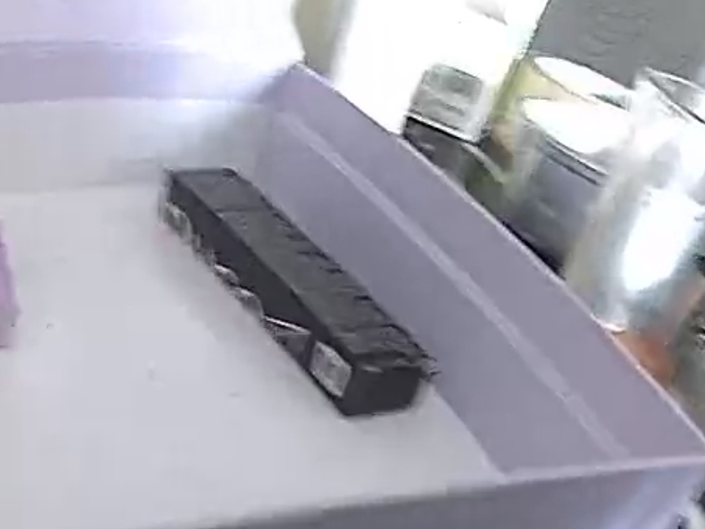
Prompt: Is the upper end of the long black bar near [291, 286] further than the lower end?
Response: yep

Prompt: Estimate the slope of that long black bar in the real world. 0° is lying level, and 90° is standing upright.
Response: 1°

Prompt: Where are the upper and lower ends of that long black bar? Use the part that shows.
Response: [173, 167] and [405, 410]

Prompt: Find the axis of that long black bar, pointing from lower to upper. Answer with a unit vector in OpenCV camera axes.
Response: [-0.54, -0.55, 0.64]

